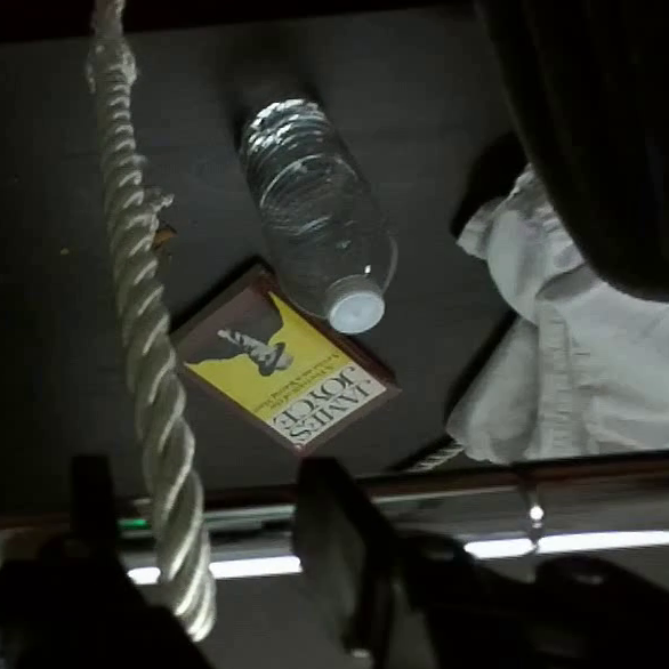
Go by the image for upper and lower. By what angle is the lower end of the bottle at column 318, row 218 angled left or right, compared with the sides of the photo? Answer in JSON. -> {"direction": "right", "degrees": 22}
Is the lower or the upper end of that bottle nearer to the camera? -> lower
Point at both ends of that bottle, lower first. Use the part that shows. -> column 365, row 331 and column 271, row 103
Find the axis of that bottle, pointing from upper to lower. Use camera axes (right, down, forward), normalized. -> (0.26, 0.71, -0.66)
